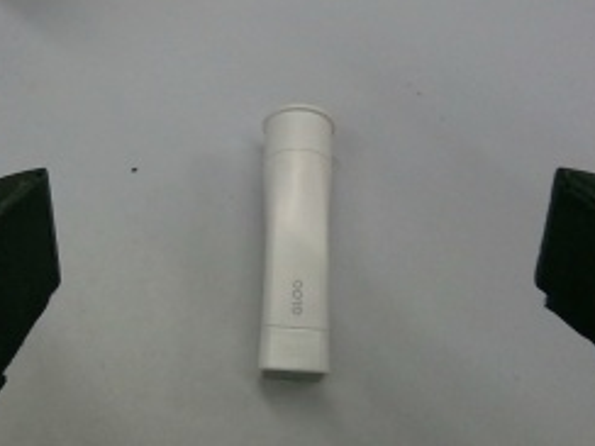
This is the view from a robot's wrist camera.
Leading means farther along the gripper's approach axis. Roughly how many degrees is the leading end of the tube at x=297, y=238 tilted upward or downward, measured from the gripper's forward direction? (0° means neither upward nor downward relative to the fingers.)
41° up
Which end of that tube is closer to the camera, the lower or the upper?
lower
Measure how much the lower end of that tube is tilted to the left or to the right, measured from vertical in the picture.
2° left
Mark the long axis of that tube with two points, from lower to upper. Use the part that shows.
x=292, y=378 and x=302, y=108
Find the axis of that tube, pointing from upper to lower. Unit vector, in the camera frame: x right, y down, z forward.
x=-0.04, y=0.91, z=-0.41
